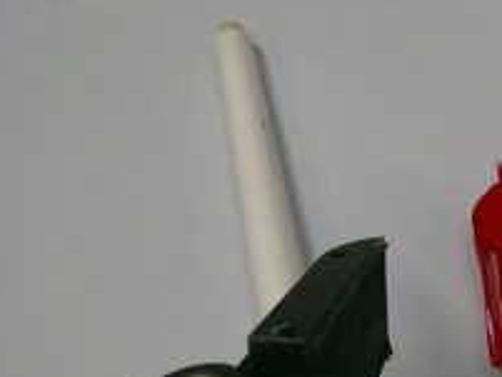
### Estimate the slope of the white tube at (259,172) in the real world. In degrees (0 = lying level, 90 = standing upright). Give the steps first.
Ends: lower (287,308); upper (230,23)
Axis, upper to lower (right, down, forward): x=0.11, y=0.72, z=-0.69
Up: x=-0.39, y=-0.63, z=-0.67
Result: 2°

